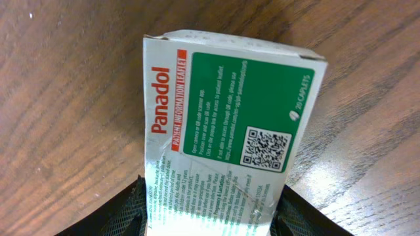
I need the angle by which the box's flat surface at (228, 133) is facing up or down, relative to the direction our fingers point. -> up by 4°
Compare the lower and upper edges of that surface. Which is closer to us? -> the upper edge
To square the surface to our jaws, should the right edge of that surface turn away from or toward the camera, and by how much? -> turn it away from the camera by 7°
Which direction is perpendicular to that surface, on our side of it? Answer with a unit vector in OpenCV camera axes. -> (-0.11, 0.36, -0.93)
